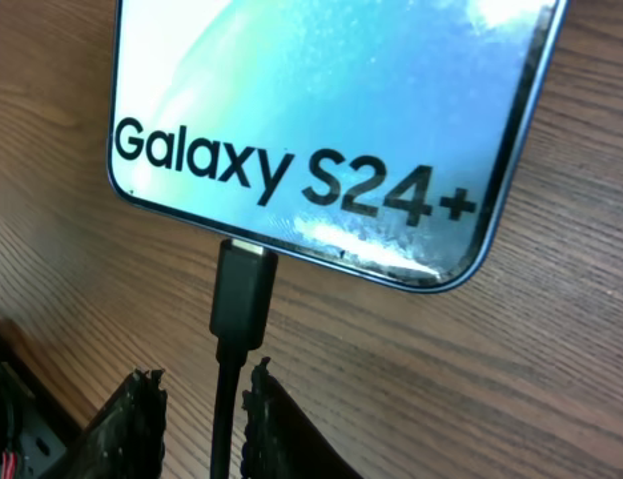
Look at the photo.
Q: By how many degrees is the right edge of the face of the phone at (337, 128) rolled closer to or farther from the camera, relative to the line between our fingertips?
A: 32° closer
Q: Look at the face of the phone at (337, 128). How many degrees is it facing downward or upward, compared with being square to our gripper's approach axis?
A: 12° up
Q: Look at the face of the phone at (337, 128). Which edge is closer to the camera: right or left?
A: Right
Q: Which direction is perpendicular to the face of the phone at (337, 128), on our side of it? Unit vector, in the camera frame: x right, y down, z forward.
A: (-0.33, 0.19, -0.93)
